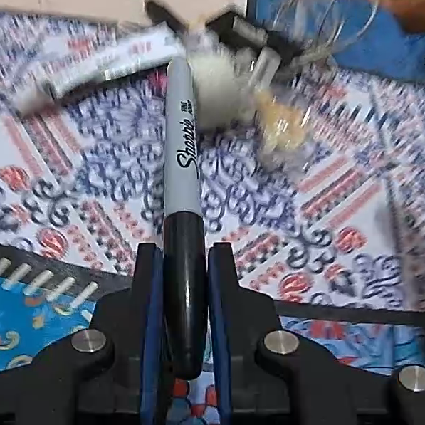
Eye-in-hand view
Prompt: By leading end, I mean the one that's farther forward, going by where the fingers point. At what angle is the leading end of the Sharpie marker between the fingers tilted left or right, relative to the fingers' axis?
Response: Left by 1 degree

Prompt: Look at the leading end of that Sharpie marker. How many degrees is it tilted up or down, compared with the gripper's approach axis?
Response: Up by 28 degrees

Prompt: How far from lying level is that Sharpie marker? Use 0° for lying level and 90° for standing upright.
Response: 8 degrees

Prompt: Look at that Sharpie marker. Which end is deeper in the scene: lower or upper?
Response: The upper end

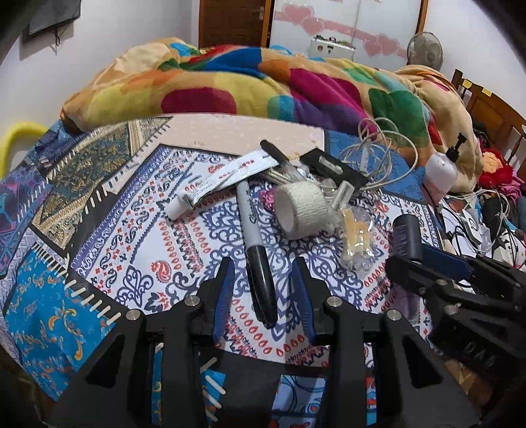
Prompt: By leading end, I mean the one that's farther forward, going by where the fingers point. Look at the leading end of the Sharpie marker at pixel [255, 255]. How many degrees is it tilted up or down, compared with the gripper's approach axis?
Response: Up by 39 degrees

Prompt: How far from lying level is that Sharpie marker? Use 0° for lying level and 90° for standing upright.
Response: 2 degrees

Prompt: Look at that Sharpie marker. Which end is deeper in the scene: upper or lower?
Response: The upper end

